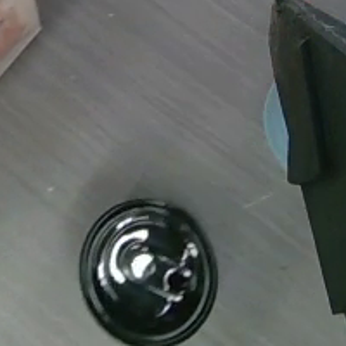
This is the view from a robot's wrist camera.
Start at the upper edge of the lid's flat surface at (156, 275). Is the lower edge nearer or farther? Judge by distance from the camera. farther
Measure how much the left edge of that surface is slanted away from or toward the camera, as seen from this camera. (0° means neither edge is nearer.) 2 degrees toward
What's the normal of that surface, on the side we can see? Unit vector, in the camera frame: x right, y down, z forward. x=0.06, y=0.07, z=-1.00
